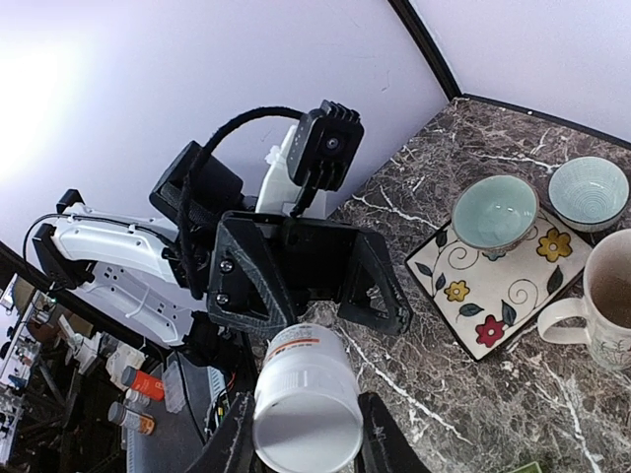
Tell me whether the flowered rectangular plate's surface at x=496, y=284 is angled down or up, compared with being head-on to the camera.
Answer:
Up
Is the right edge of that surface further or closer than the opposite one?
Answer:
Closer
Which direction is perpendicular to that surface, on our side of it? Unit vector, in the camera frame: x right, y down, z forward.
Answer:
[-0.59, -0.59, -0.55]
